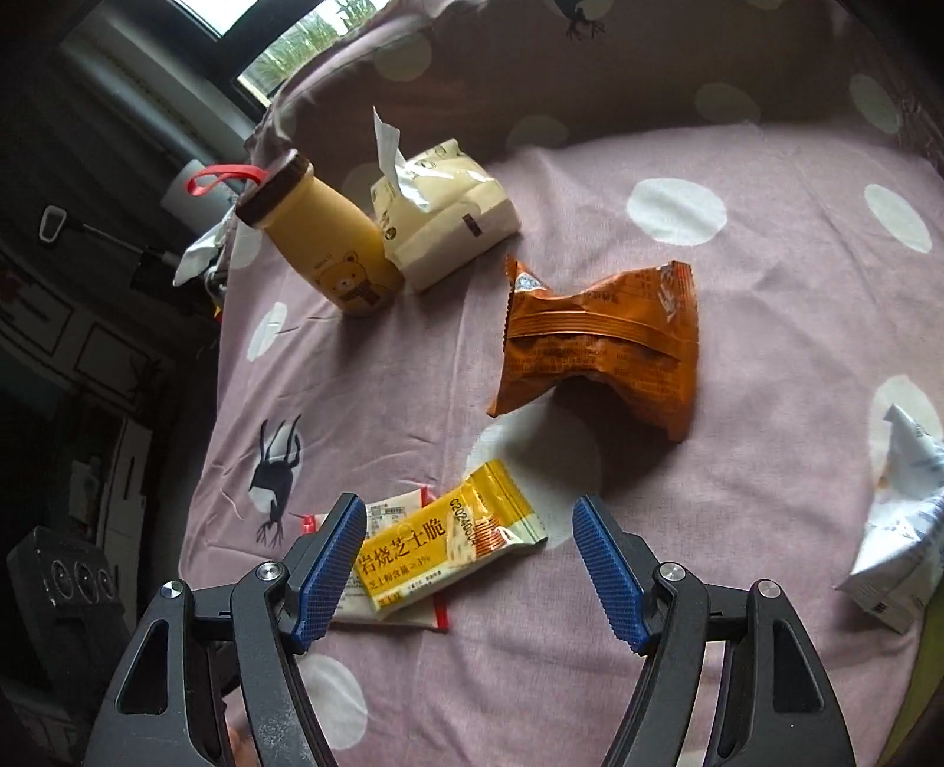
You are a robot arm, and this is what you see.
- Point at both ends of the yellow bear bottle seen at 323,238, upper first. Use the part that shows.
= 262,171 and 385,306
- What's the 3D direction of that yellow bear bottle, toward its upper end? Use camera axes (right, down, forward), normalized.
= x=-0.44, y=-0.52, z=-0.73
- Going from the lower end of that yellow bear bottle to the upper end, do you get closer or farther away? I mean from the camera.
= closer
